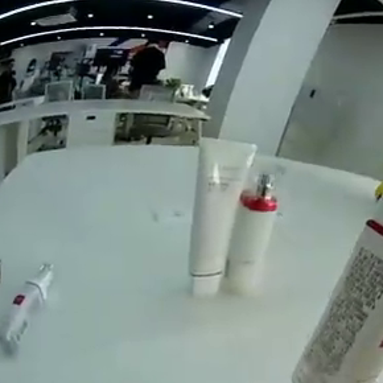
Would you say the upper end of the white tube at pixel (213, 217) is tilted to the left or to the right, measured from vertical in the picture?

to the right

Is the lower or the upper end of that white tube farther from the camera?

the lower end

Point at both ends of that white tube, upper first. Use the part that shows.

(228, 140) and (203, 296)

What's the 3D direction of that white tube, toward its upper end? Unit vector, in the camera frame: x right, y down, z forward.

(0.11, -0.94, -0.33)

